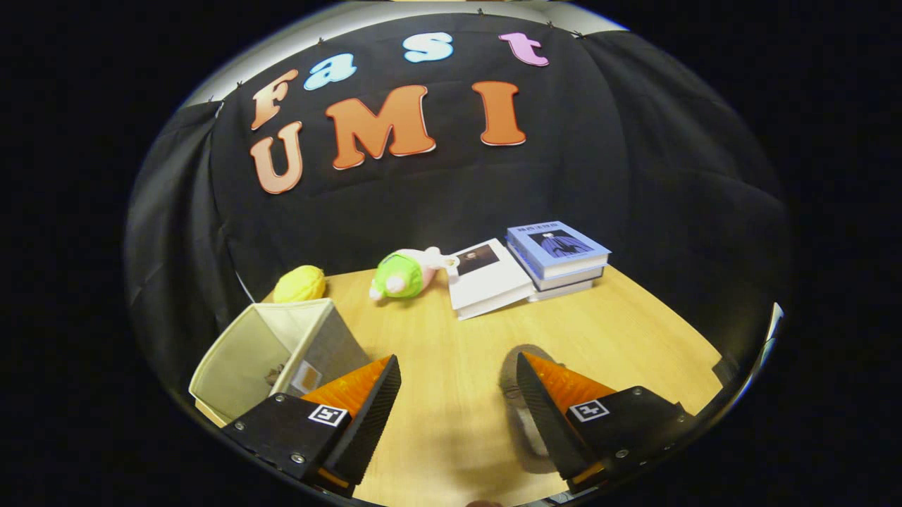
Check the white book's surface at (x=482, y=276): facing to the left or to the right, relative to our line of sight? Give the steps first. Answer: Normal (right, down, forward): x=-0.39, y=-0.82, z=-0.41
Result: left
